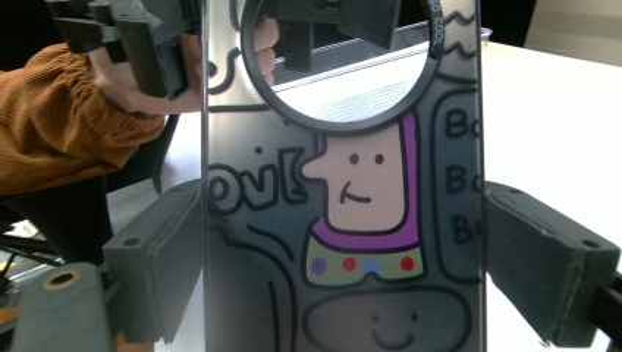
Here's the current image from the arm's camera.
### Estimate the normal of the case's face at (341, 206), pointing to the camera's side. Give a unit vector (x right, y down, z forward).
(-0.04, 0.02, -1.00)

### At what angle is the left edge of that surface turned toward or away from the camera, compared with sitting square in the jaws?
3 degrees away.

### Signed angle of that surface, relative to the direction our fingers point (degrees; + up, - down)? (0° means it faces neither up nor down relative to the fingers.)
17

